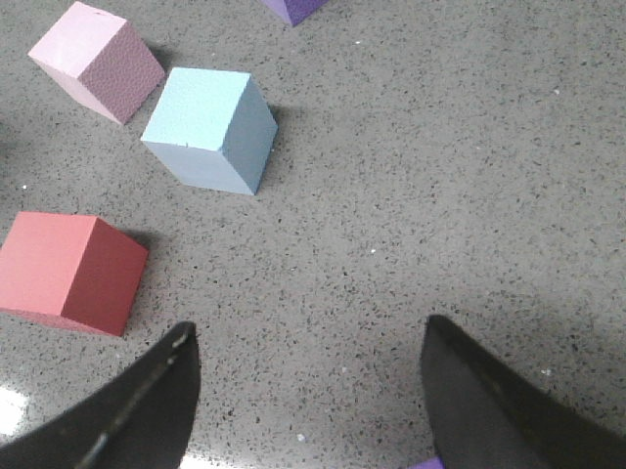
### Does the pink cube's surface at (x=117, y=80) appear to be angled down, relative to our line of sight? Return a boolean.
true

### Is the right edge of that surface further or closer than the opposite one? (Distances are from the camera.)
further

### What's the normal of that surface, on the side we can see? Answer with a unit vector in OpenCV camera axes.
(0.82, 0.43, -0.38)

